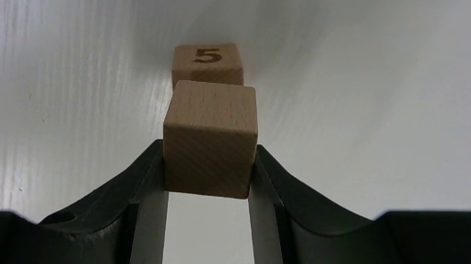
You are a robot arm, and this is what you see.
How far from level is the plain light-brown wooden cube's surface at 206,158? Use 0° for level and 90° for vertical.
8°.
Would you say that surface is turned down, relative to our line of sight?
Yes.
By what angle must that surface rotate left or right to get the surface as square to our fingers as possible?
Turn it 7° right.
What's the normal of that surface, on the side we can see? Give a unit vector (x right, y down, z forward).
[-0.05, 0.56, -0.83]
